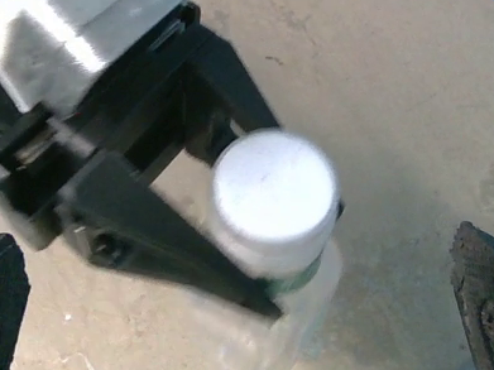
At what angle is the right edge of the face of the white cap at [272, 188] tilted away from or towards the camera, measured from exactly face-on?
Away by 6°.
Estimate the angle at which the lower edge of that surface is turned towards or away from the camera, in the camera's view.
Towards by 28°.
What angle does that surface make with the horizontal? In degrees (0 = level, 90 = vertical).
2°.
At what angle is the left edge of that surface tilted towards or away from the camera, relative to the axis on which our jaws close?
Towards by 3°.
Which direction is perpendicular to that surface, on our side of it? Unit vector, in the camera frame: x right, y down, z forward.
(0.05, -0.47, -0.88)
